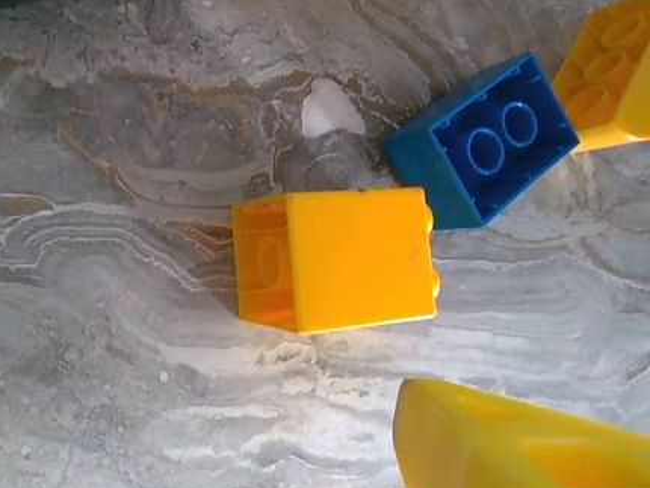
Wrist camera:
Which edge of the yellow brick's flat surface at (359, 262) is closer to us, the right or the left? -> Left
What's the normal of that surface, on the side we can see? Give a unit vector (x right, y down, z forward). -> x=0.53, y=-0.04, z=-0.85
